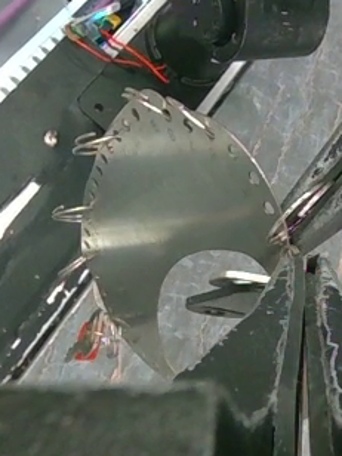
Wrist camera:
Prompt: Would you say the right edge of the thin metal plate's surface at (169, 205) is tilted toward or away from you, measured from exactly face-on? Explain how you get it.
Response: Normal (right, down, forward): [-0.65, 0.26, -0.72]
Result: toward

